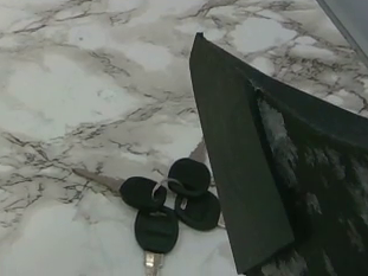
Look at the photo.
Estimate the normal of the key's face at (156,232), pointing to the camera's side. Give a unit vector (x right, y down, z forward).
x=0.00, y=-0.46, z=-0.89
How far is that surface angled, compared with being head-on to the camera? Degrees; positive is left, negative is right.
2
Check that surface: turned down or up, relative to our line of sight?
Up.
